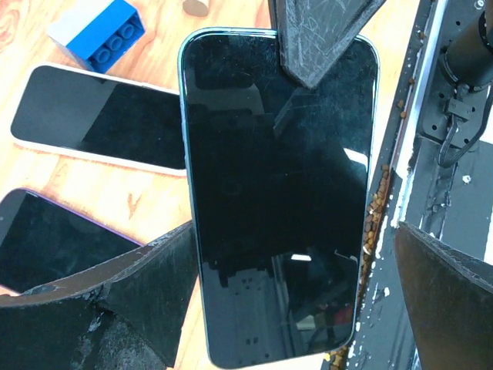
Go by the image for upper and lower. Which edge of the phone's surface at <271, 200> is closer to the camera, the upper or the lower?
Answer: Upper
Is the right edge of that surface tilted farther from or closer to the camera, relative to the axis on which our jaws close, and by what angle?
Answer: 10° farther
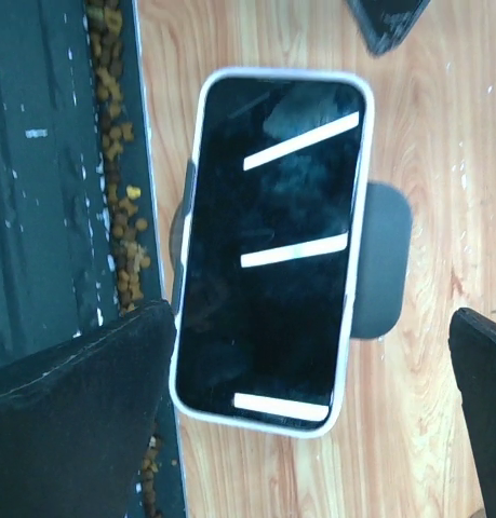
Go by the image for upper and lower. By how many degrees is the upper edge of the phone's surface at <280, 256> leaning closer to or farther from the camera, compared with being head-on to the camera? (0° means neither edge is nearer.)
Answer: 0°
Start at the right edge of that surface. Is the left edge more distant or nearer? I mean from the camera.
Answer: More distant
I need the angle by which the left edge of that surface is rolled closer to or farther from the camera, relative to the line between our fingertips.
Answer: 7° farther
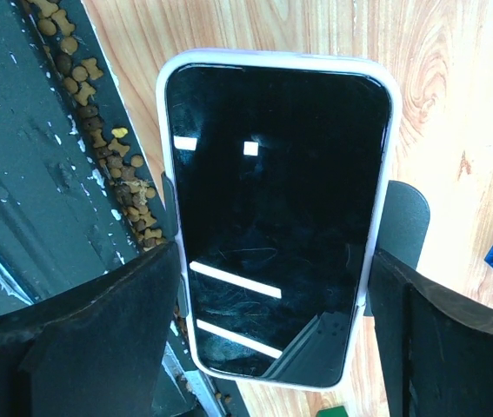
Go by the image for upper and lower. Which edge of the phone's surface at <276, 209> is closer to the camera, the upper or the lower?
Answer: Upper
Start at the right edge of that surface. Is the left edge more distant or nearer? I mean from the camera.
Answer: More distant
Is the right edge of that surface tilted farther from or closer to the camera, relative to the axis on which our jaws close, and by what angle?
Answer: 11° closer
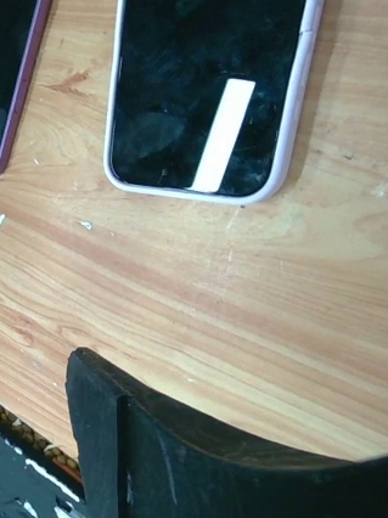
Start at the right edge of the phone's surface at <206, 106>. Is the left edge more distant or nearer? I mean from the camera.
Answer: More distant
